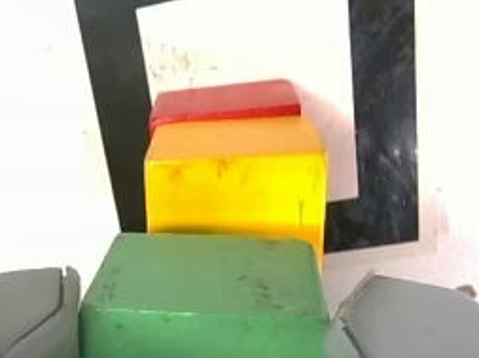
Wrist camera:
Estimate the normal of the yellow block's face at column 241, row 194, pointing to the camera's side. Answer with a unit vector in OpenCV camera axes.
[-0.01, 0.05, -1.00]
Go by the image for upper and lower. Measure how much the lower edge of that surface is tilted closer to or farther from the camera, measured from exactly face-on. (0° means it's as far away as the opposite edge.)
4° farther.
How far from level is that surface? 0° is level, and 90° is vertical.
13°.
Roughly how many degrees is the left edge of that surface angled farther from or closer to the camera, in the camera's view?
0°.
